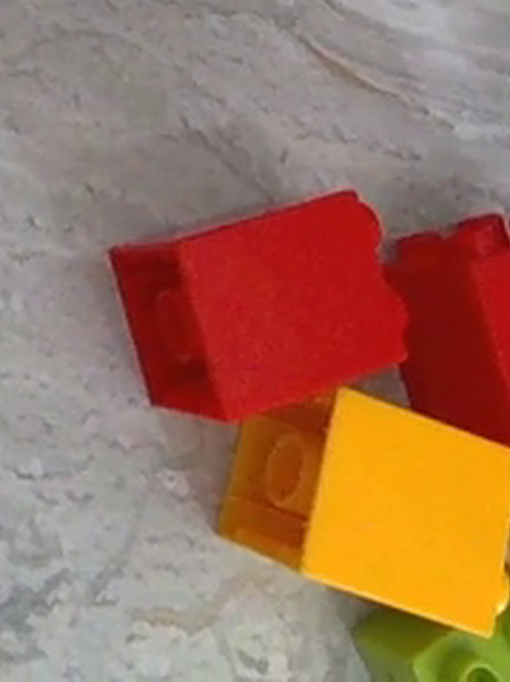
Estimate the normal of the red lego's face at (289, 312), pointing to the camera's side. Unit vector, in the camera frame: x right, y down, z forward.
x=0.45, y=0.01, z=-0.89
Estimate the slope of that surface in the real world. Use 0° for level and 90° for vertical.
2°.
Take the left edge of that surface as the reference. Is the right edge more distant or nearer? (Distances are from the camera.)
More distant.
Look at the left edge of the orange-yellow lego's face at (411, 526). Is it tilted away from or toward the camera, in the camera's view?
Toward the camera.
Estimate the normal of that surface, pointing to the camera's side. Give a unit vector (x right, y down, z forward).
x=0.46, y=0.04, z=-0.89
